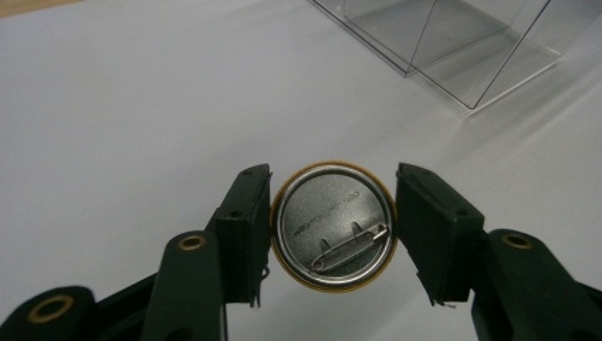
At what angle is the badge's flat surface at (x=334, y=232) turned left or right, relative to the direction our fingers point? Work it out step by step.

Normal (right, down, forward): x=-0.02, y=-0.20, z=-0.98
Fingers: x=0.00, y=-0.30, z=0.95
Result: Left by 1°

